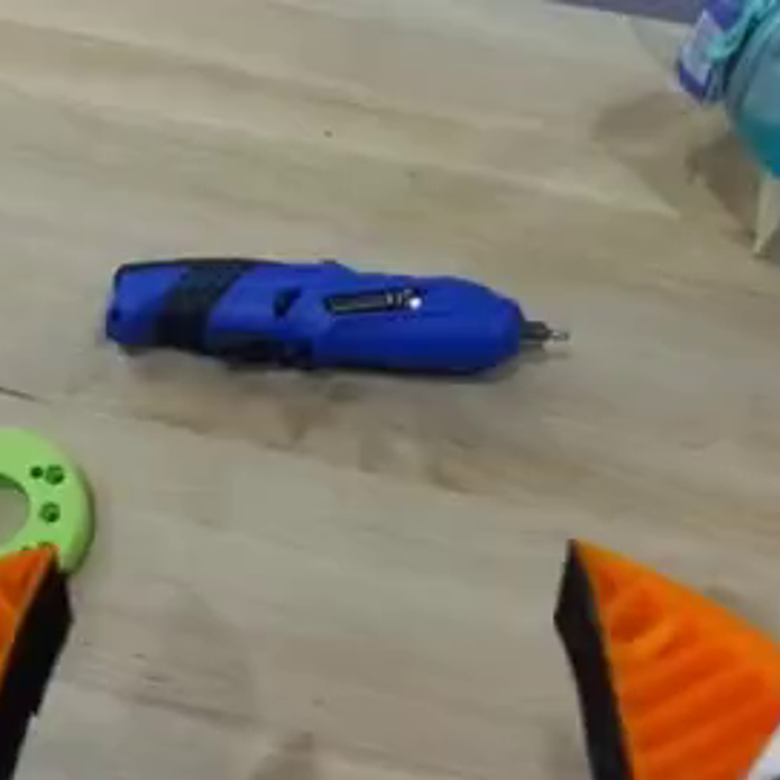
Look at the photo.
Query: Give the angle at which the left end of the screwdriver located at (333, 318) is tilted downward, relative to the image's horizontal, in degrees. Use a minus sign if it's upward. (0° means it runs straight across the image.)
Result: -5
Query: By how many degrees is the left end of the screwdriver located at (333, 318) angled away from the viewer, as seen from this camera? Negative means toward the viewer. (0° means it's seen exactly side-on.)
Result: 7
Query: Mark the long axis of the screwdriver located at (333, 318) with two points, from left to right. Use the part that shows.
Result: (108, 300) and (563, 337)
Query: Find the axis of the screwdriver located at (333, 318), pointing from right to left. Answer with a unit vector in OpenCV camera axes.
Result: [-0.99, -0.10, 0.06]
